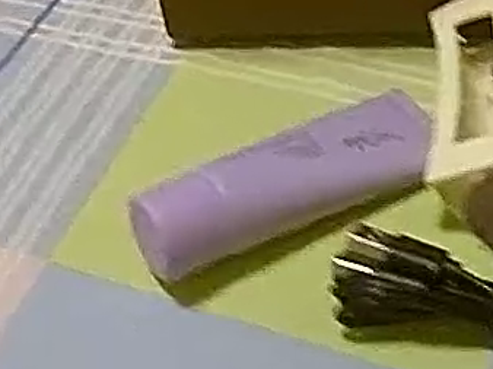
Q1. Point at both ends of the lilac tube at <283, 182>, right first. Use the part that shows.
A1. <431, 125> and <136, 241>

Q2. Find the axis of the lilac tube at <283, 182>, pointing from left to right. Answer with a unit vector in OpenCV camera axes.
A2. [0.90, -0.35, 0.24]

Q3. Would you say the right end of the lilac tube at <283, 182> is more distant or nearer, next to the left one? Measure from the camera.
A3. More distant.

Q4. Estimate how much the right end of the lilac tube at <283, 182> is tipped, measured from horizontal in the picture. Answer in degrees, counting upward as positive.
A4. 22

